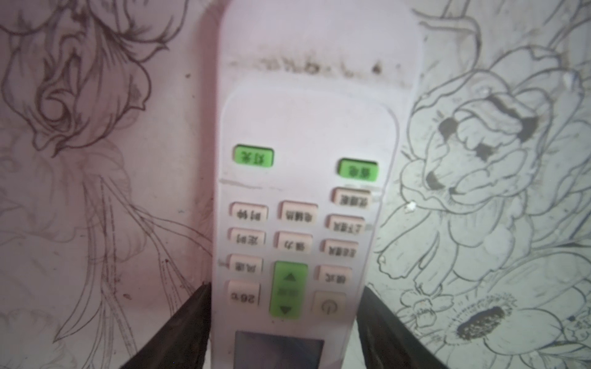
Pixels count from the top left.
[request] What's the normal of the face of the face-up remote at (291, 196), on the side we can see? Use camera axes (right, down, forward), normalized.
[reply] [0.05, 0.29, -0.96]
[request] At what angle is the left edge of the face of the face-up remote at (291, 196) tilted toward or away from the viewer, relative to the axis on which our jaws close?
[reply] away from the viewer by 1 degree
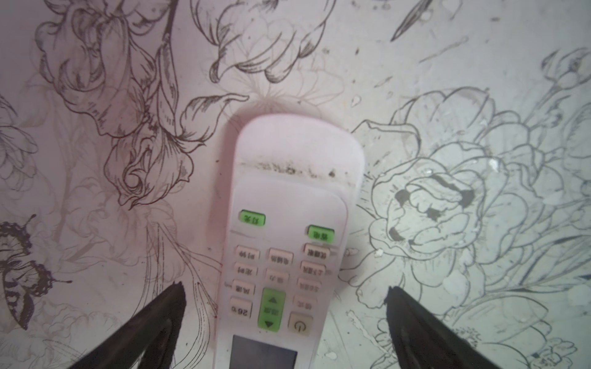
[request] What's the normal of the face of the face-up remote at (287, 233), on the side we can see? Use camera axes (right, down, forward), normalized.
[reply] [-0.06, 0.25, -0.97]
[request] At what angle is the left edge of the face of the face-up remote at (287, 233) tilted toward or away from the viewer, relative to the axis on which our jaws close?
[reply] away from the viewer by 7 degrees
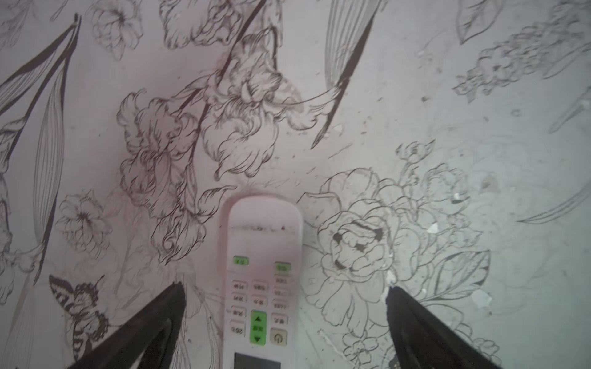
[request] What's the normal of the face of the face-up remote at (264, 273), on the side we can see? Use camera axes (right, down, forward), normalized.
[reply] [-0.12, 0.03, -0.99]
